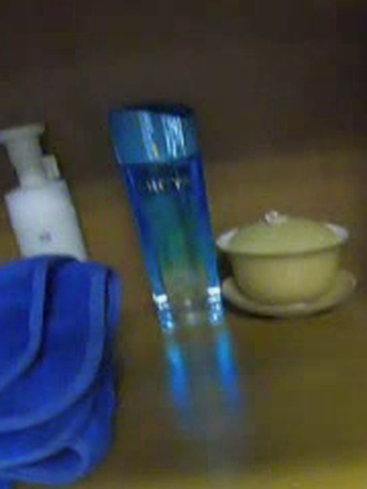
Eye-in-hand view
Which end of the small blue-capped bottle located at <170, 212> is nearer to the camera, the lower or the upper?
the upper end
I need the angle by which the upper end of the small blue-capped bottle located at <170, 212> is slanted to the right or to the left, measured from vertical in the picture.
to the left by 13 degrees
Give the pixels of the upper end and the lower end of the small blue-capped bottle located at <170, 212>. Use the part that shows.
<144, 103> and <194, 324>
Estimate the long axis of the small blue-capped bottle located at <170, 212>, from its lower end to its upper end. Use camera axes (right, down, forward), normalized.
(-0.16, -0.93, -0.33)
